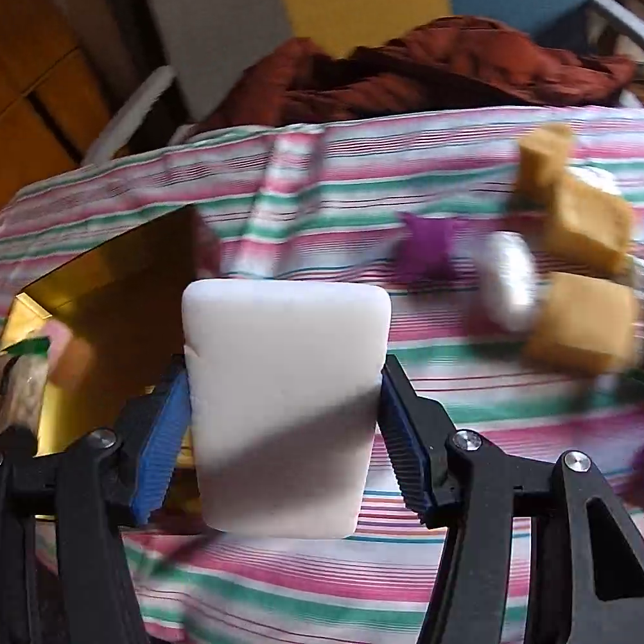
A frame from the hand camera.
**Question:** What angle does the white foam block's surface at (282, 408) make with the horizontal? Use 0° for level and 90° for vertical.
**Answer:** 52°

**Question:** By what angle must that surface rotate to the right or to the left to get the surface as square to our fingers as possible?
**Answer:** Turn it 4° to the right

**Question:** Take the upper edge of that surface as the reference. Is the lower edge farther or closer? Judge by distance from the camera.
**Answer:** Farther

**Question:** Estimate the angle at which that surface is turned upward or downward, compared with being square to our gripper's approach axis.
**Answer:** 5° upward

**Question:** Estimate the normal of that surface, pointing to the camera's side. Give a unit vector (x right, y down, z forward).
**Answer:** x=0.03, y=0.33, z=-0.94

